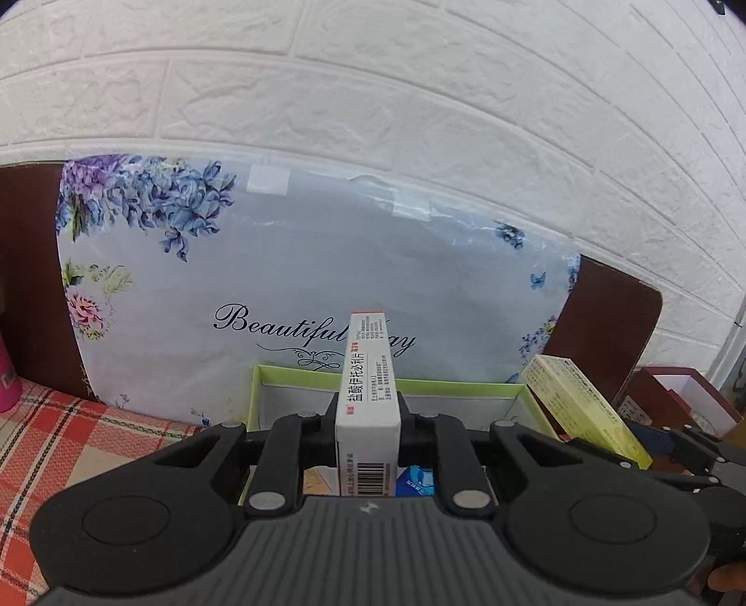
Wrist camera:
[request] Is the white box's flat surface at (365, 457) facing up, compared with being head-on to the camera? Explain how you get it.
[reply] Normal (right, down, forward): (0.01, 0.32, -0.95)
Result: no
